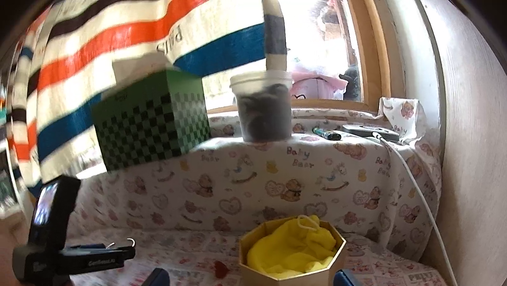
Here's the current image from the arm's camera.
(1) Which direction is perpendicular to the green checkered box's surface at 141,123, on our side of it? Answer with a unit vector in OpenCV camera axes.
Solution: x=-0.12, y=0.22, z=-0.97
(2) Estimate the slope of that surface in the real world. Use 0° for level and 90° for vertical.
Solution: 86 degrees.
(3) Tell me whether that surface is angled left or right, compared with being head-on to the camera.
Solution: Left.
